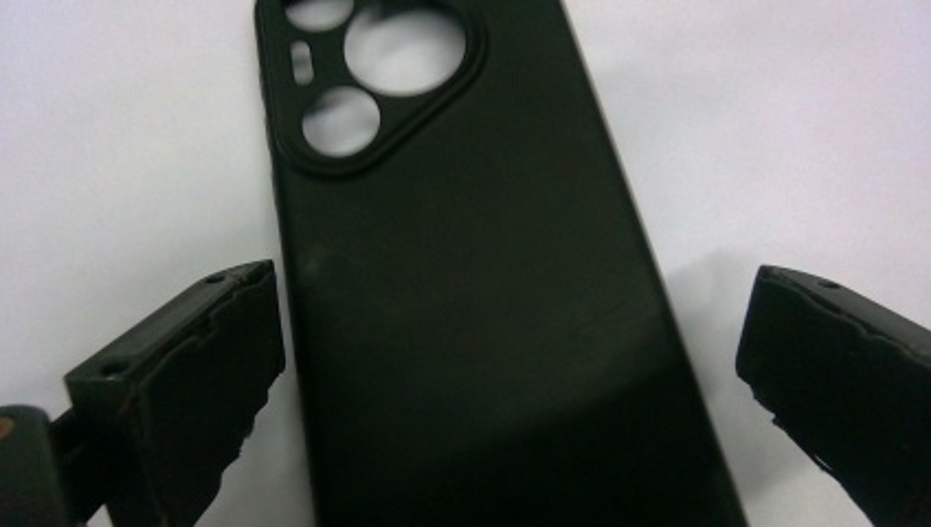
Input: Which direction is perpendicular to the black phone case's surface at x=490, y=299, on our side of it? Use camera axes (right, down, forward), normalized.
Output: [-0.01, -0.25, -0.97]
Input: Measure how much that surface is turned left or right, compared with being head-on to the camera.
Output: right by 3°
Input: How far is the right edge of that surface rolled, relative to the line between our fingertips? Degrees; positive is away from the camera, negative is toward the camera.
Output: 0
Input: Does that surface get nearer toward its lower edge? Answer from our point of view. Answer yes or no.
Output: yes
